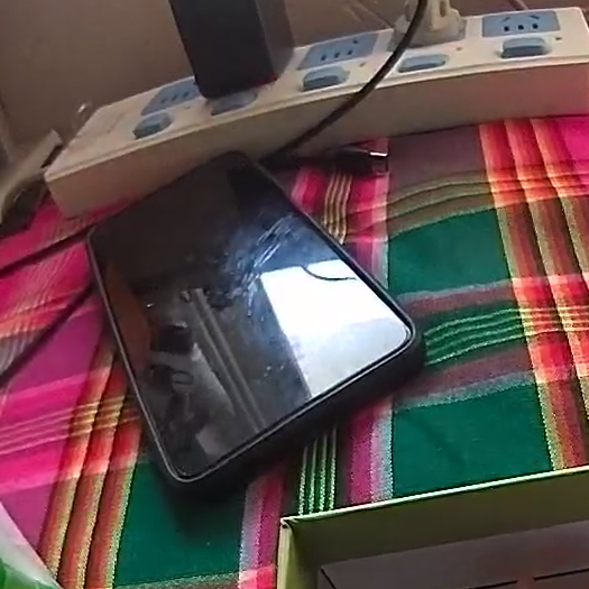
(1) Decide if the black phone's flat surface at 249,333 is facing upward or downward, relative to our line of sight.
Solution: Up
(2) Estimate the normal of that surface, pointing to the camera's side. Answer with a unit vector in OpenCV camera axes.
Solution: x=-0.31, y=-0.74, z=-0.60
